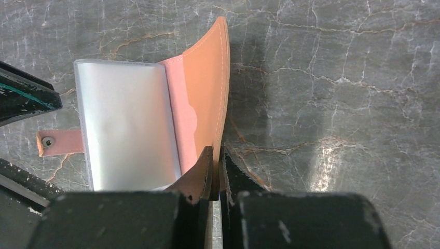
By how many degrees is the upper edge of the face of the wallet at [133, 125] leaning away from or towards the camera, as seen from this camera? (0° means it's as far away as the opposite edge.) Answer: away by 9°
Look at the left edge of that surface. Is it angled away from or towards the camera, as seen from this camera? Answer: towards
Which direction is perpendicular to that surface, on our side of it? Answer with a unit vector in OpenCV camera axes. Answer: [0.61, -0.15, -0.78]
